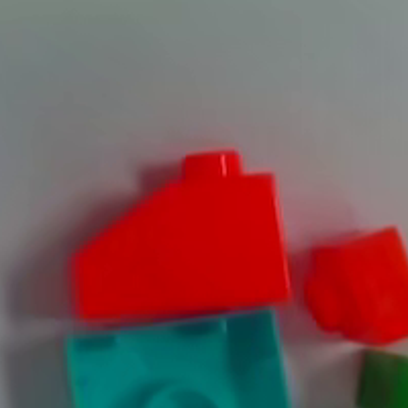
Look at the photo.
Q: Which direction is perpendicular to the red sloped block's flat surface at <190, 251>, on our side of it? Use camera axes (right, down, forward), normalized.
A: (0.14, -0.08, -0.99)
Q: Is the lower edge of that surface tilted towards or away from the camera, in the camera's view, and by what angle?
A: towards the camera by 3 degrees
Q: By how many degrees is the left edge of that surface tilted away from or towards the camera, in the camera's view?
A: towards the camera by 8 degrees
